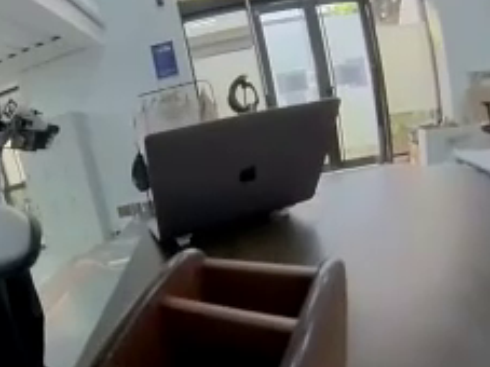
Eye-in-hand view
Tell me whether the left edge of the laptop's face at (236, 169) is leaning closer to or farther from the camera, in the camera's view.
closer
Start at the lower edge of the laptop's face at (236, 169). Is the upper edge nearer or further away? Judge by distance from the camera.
nearer
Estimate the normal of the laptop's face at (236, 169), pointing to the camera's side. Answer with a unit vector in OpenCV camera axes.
(0.44, 0.63, -0.65)
